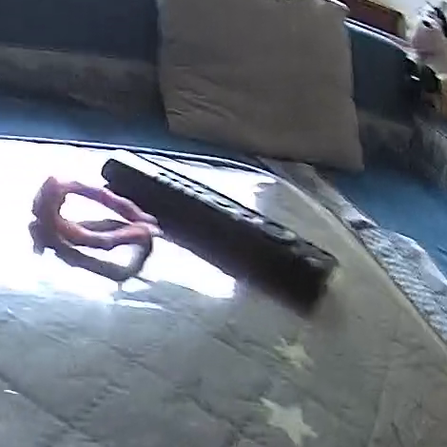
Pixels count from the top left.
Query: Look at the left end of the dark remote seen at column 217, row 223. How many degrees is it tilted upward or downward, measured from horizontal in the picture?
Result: 29° up
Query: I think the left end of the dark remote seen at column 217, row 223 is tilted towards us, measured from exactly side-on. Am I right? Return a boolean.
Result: false
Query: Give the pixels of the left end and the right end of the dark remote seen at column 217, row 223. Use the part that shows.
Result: column 104, row 165 and column 326, row 287
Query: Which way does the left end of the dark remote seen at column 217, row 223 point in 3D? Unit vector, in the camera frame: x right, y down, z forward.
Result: [-0.88, -0.42, 0.23]
